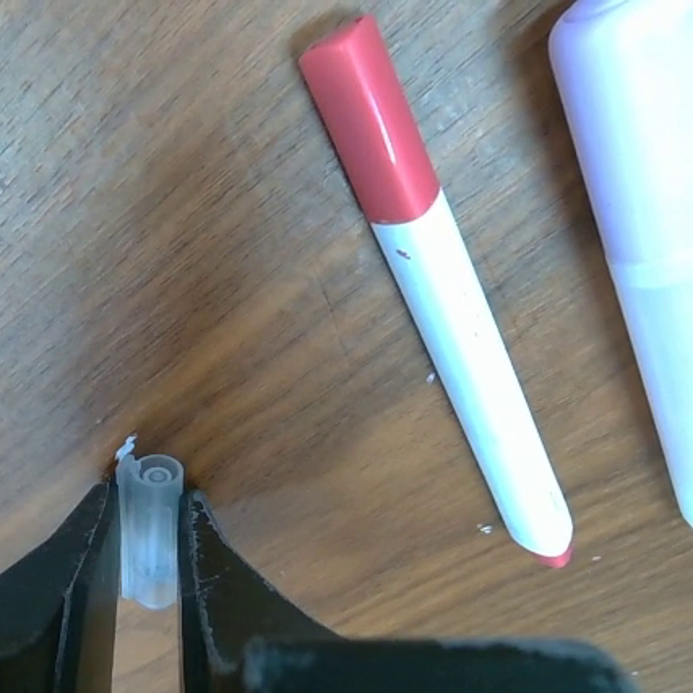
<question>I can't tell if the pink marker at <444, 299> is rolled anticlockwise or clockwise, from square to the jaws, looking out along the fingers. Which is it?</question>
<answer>Anticlockwise</answer>
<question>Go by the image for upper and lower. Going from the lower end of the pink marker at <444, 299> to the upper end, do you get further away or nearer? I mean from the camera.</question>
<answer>Nearer</answer>
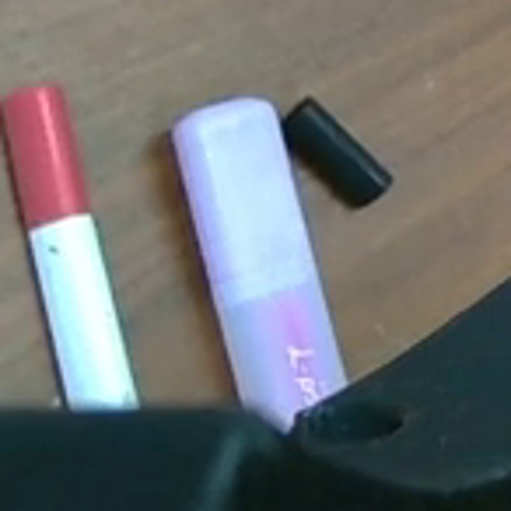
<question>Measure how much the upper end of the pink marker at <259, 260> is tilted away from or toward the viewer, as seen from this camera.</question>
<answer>3° toward</answer>
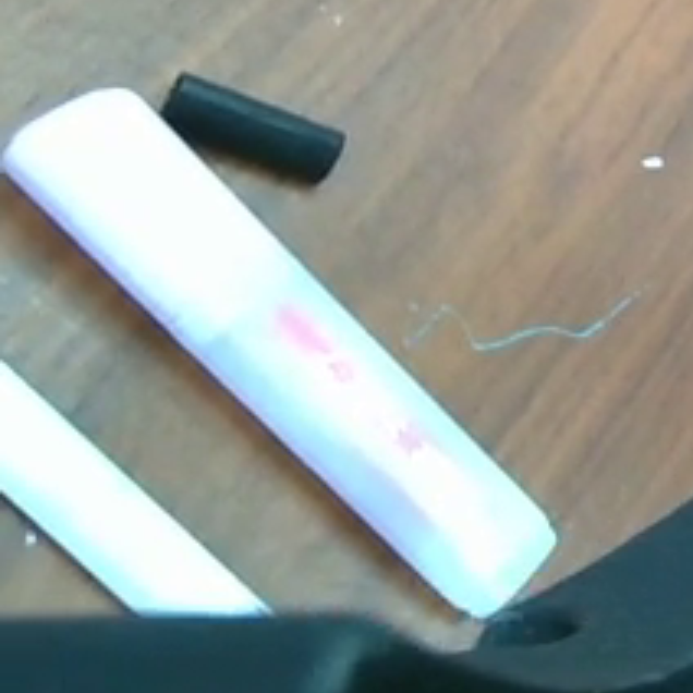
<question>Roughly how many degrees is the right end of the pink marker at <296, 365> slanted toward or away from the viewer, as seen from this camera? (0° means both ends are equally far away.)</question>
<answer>2° away</answer>
